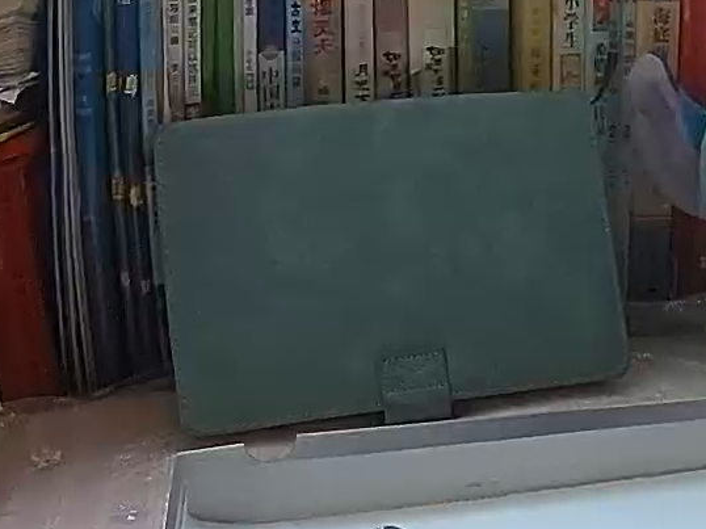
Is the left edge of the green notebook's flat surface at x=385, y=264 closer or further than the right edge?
Closer
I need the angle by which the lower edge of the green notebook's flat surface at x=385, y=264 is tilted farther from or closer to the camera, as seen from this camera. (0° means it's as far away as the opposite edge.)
12° closer
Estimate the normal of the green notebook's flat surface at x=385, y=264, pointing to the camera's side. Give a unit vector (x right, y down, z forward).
[0.11, -0.21, -0.97]
